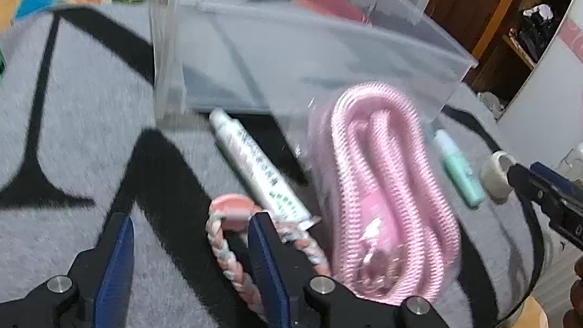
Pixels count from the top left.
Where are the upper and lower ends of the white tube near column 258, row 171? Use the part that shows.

column 212, row 110 and column 304, row 232

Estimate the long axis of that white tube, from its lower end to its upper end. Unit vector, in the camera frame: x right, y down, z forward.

(-0.61, -0.73, 0.31)

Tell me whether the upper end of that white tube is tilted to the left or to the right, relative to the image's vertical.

Left

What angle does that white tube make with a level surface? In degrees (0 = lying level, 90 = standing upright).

3°

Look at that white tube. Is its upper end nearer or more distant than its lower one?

More distant

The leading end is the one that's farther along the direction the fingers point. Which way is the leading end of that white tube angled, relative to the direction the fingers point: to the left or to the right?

Left

